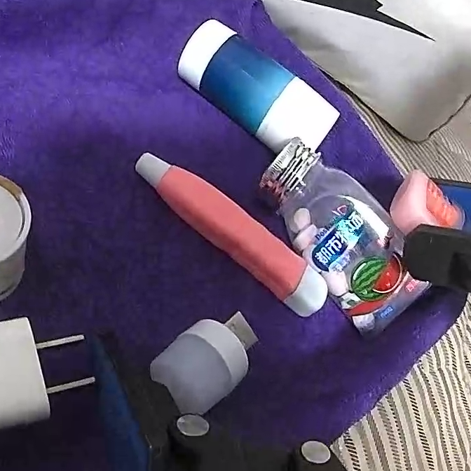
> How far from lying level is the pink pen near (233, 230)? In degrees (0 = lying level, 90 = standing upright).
0 degrees
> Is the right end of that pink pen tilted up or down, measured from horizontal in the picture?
Down
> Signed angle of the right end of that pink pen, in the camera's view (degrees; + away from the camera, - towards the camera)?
4
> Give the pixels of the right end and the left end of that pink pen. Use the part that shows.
(321, 307) and (139, 159)
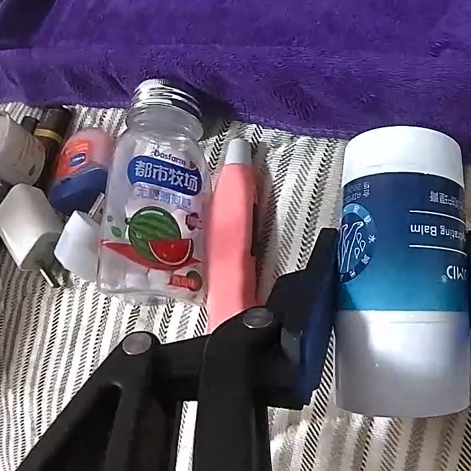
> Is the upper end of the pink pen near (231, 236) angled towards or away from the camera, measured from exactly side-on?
Away from the camera
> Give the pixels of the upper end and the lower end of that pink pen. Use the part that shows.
(241, 139) and (228, 333)
